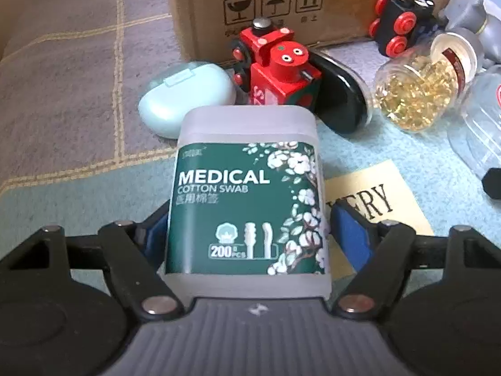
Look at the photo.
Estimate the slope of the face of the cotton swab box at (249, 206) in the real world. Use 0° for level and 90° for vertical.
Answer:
3 degrees
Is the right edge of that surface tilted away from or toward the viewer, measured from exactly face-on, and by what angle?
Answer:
1 degree toward the viewer
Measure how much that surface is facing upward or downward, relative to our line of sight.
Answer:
23 degrees upward
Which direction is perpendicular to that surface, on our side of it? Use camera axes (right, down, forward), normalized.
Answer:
x=-0.01, y=-0.44, z=-0.90
